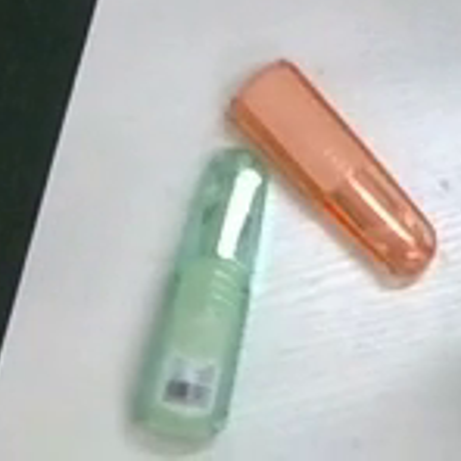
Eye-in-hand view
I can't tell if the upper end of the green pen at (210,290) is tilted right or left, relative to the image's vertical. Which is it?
right

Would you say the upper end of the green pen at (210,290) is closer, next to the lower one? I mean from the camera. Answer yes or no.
no

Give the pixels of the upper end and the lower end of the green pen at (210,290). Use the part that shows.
(243,151) and (173,442)

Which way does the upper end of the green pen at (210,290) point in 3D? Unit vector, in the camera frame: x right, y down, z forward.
x=0.20, y=-0.92, z=0.35

